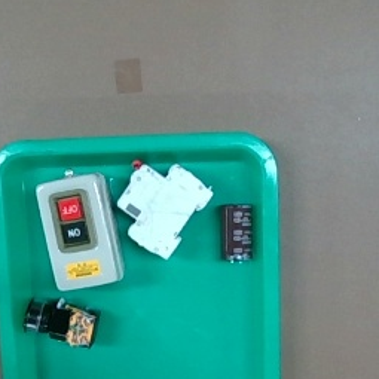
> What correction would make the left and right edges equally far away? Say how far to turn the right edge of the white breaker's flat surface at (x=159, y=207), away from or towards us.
Turn it away from us by 4 deg
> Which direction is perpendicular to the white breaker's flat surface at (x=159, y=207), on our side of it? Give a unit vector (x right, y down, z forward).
(-0.02, -0.02, -1.00)
